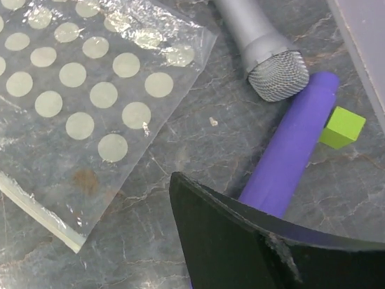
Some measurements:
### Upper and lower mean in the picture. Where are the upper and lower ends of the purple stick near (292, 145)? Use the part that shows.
(330, 72) and (259, 210)

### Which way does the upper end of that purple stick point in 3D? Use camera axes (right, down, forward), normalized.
(0.46, -0.80, 0.39)

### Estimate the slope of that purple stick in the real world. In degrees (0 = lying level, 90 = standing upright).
1 deg

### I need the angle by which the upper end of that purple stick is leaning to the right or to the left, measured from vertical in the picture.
right by 27 deg

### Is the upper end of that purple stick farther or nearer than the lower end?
farther

